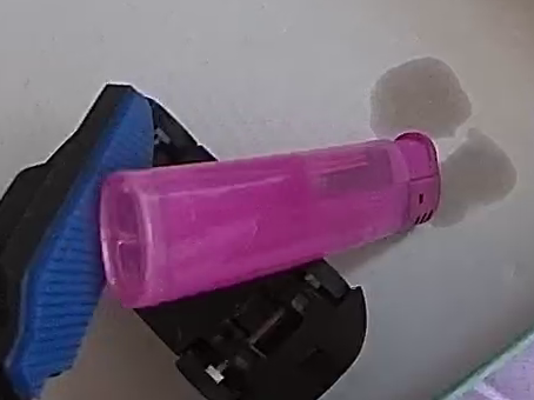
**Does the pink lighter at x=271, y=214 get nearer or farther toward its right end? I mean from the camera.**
farther

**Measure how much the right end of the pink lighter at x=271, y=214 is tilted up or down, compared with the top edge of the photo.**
up by 13°

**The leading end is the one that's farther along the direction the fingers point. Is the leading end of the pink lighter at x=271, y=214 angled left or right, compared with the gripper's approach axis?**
right

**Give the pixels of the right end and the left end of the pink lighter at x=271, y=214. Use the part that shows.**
x=441, y=170 and x=98, y=247

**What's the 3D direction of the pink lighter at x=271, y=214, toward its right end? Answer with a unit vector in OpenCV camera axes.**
[0.72, -0.16, 0.68]

